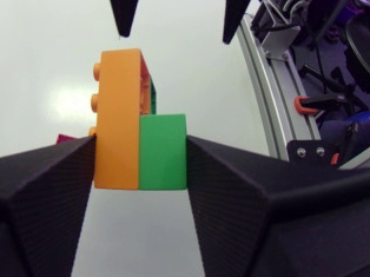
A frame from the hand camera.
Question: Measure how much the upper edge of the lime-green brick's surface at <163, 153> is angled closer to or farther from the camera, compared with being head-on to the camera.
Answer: Farther by 4 deg

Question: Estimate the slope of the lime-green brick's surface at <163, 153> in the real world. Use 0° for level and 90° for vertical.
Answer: 29 deg

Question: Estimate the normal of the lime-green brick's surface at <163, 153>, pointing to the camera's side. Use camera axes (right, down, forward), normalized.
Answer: (-0.06, -0.12, -0.99)

